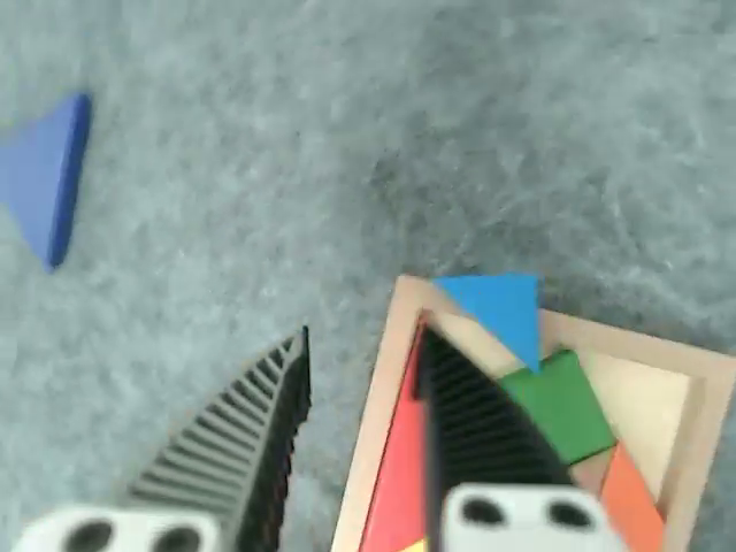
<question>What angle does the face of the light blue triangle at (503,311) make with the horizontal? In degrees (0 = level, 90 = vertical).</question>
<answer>4 degrees.</answer>
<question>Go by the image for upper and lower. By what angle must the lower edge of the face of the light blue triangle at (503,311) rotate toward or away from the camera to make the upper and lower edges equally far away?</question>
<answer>Turn it 4 degrees toward the camera.</answer>
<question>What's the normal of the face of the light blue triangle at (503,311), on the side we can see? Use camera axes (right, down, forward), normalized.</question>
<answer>[-0.10, 0.00, -1.00]</answer>
